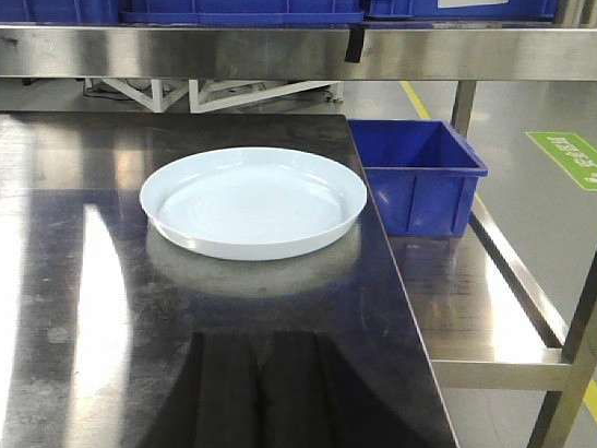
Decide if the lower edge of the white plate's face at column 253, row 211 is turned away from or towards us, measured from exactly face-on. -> Towards us.
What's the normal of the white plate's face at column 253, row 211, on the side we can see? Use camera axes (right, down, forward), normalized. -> [0.04, -0.86, -0.51]
